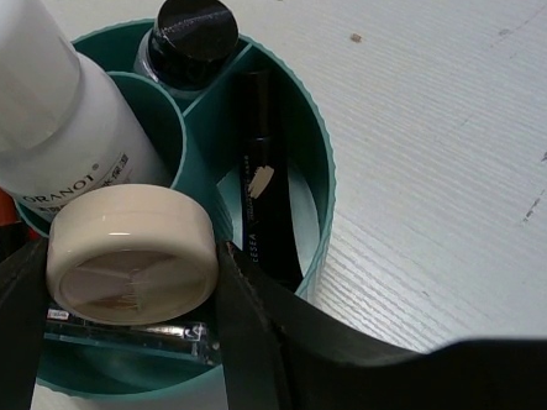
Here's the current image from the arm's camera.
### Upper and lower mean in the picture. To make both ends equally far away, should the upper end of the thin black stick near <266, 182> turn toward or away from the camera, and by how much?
turn it away from the camera by 14°

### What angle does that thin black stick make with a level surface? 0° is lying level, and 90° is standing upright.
37°

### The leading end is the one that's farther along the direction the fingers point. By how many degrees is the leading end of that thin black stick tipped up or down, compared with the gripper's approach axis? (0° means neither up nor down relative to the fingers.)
up by 52°

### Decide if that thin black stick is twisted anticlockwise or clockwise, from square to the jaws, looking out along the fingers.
anticlockwise

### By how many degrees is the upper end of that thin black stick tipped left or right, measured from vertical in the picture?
left by 6°

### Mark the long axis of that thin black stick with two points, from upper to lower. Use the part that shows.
<254, 71> and <277, 293>

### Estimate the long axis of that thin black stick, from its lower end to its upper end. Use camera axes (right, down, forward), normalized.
[-0.09, -0.96, -0.27]

